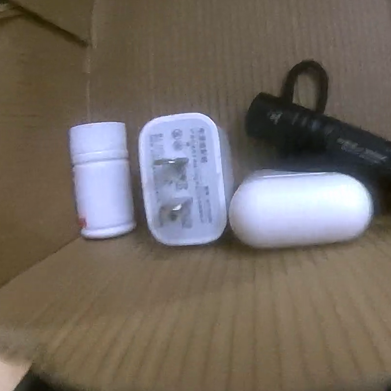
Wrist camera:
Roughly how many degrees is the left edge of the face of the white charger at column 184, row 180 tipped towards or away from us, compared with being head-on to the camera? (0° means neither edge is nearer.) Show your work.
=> Normal (right, down, forward): [-0.25, 0.07, -0.96]
Result: 17 degrees away
